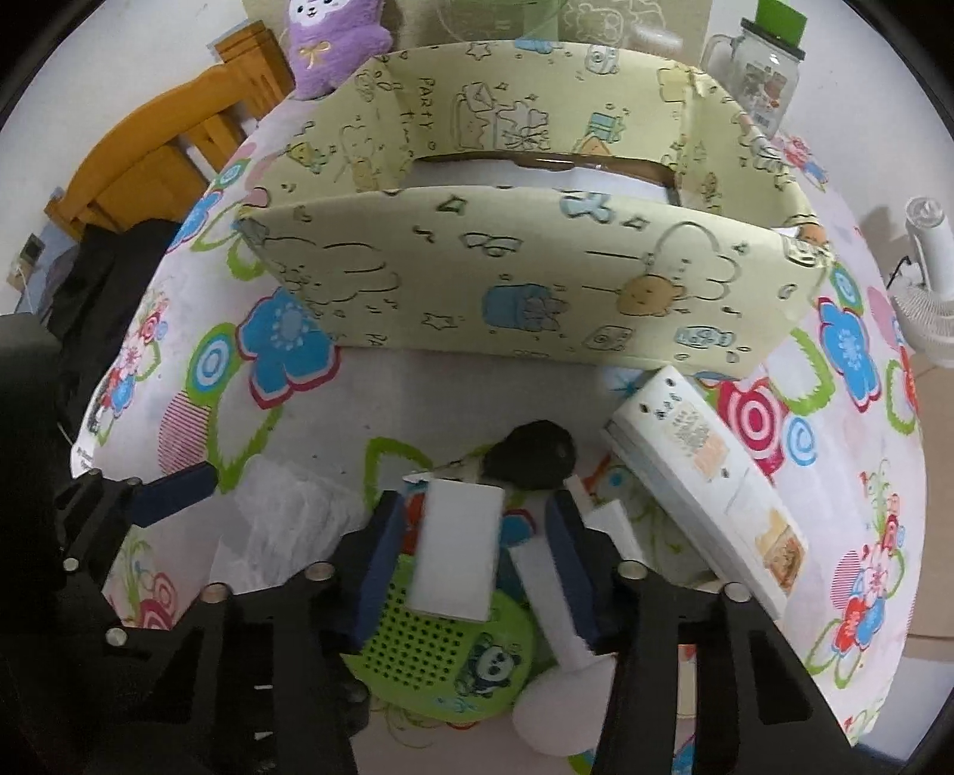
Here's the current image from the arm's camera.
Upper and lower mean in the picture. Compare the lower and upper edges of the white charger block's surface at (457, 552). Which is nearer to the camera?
Lower.
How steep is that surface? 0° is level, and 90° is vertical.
18 degrees.
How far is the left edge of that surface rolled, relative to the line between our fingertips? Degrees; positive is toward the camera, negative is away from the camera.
-3
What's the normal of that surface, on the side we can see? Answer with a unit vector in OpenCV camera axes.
[-0.04, -0.61, -0.80]
